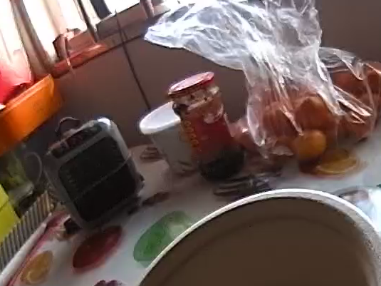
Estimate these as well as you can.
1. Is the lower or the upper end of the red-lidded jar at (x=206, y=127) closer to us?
the upper end
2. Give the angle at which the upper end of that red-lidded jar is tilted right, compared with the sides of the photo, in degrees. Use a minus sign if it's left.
-20
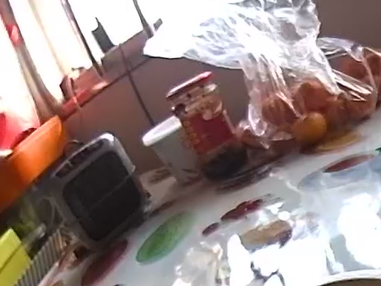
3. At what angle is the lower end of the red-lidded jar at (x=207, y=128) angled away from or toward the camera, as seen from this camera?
away from the camera by 11 degrees
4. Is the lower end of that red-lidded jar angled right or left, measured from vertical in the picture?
right
